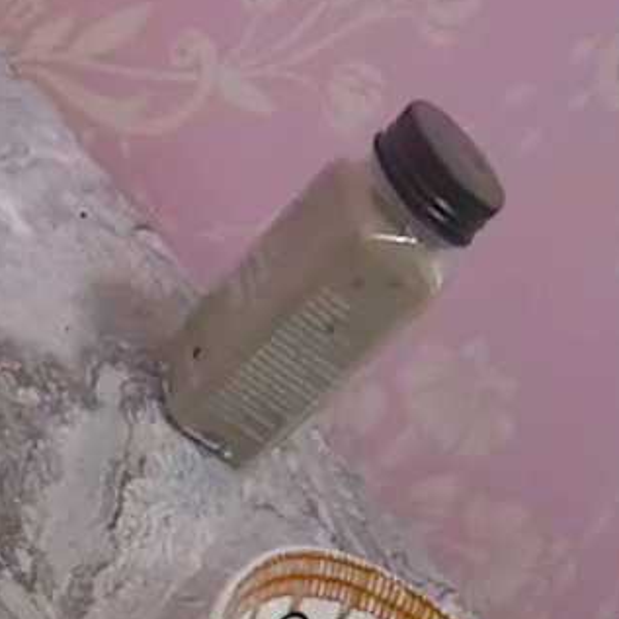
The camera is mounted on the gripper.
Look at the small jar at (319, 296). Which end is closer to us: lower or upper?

upper

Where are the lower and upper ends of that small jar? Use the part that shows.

(186, 435) and (471, 137)

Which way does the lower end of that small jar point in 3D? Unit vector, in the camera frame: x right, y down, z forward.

x=-0.68, y=0.66, z=0.32

